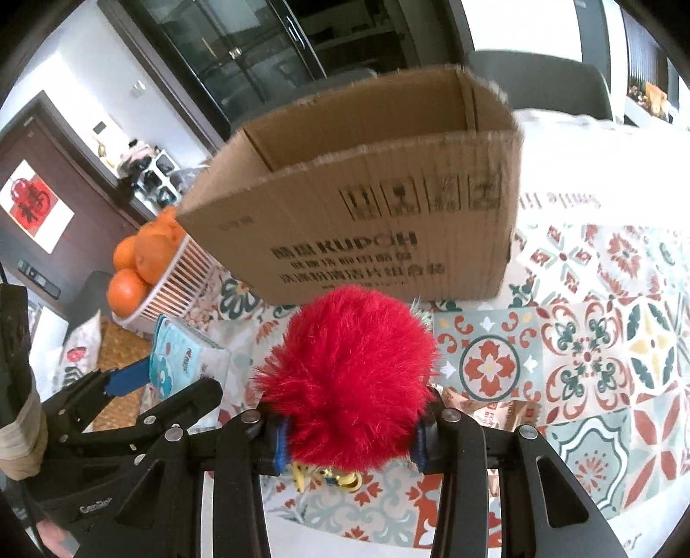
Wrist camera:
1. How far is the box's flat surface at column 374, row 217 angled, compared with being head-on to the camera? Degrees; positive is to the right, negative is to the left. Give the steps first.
Normal (right, down, forward): (-0.15, 0.86, -0.49)
Result: -8
